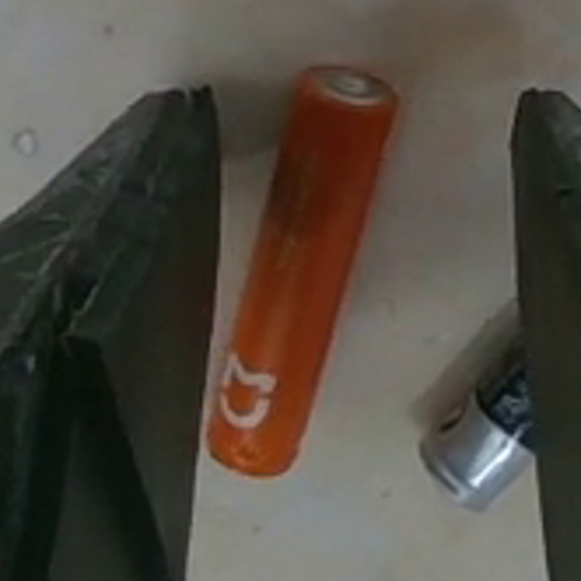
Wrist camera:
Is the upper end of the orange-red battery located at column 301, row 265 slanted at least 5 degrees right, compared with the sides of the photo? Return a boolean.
true
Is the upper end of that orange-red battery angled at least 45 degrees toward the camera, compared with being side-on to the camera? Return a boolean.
false
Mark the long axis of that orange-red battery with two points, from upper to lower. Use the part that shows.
column 352, row 68 and column 247, row 474
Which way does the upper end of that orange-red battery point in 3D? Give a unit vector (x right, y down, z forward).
[0.22, -0.87, -0.45]
